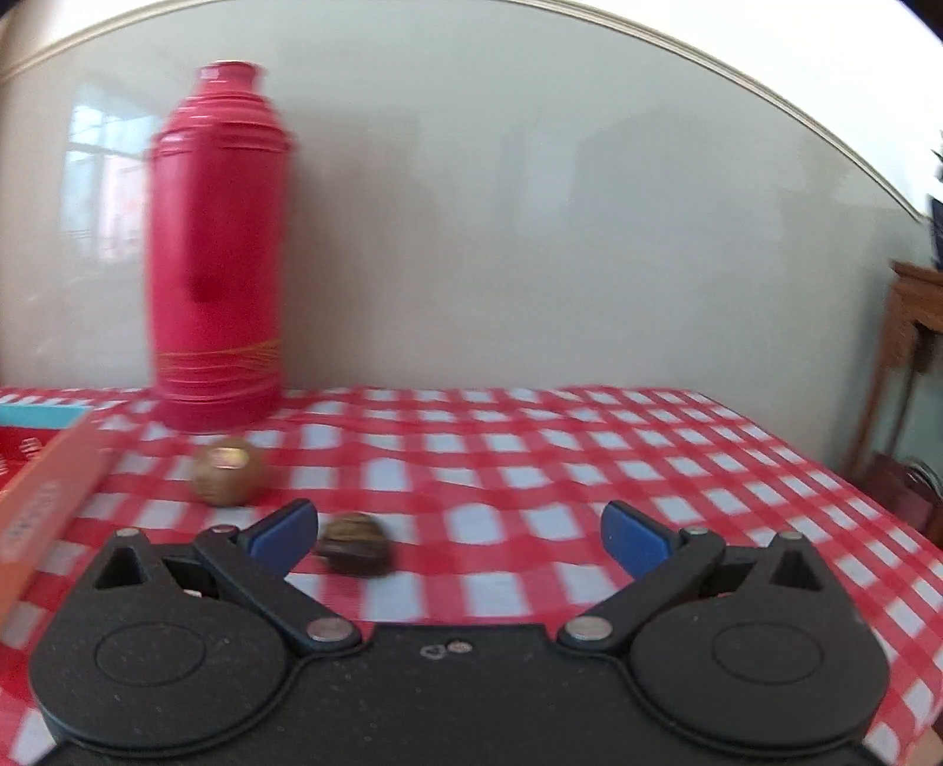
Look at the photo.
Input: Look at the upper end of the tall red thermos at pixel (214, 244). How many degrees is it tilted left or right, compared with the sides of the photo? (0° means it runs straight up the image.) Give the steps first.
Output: Ends: upper (233, 61); lower (226, 430)
Result: Right by 1°
